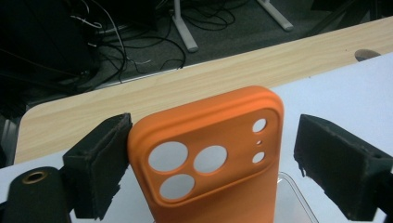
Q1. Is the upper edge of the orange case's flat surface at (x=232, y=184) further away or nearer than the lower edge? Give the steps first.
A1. Normal (right, down, forward): x=0.30, y=0.46, z=-0.84
Result: nearer

